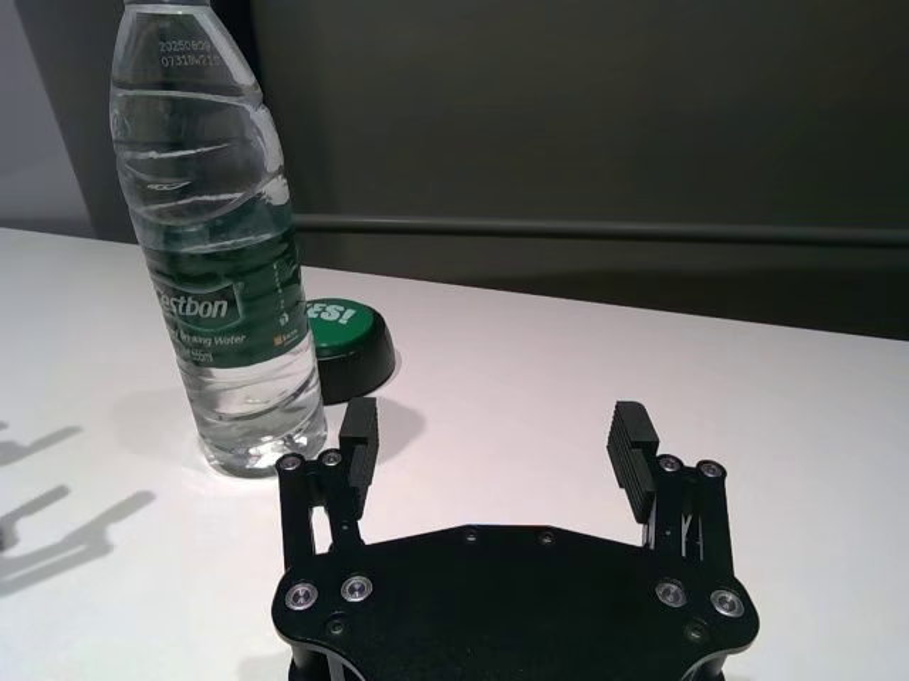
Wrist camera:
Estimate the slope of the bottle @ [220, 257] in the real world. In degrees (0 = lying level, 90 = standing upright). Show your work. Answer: Ends: upper [160, 0]; lower [271, 473]
Axis, lower to upper (right, down, forward): (-0.01, -0.87, -0.49)
Up: (0.00, -0.87, -0.50)
Result: 89 degrees
